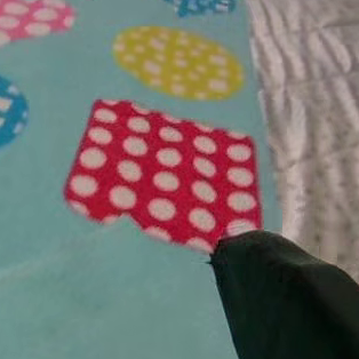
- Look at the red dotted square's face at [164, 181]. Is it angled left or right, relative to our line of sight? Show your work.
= Normal (right, down, forward): (0.36, -0.71, -0.60)
Result: Right
